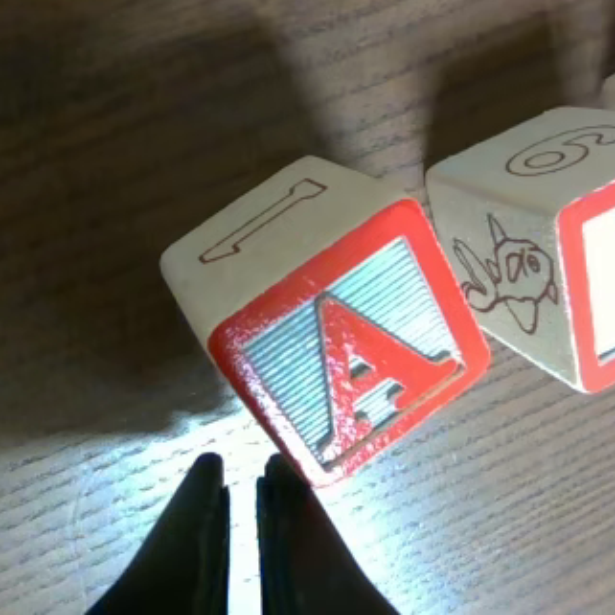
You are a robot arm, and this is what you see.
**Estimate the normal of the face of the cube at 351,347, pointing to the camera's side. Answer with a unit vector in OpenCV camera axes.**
x=0.37, y=0.34, z=-0.86

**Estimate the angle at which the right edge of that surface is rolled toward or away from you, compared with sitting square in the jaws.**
16 degrees away

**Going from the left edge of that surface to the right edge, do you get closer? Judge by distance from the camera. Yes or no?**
no

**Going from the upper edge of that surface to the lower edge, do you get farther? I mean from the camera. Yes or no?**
yes

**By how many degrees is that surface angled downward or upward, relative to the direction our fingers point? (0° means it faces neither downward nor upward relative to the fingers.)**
9 degrees up

